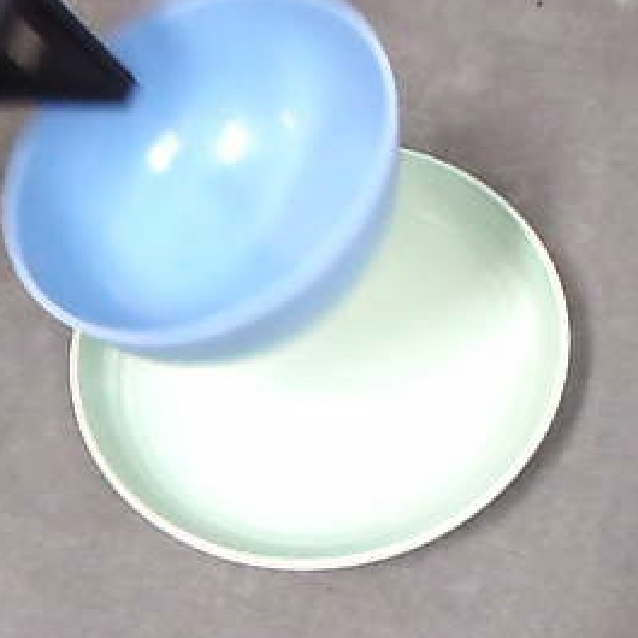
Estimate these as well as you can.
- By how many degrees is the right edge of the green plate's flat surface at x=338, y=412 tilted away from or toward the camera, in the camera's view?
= Toward by 6°.
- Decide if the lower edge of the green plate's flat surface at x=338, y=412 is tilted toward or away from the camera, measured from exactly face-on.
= Toward.
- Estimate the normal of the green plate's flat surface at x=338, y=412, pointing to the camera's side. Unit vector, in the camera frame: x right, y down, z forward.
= [-0.11, -0.55, -0.83]
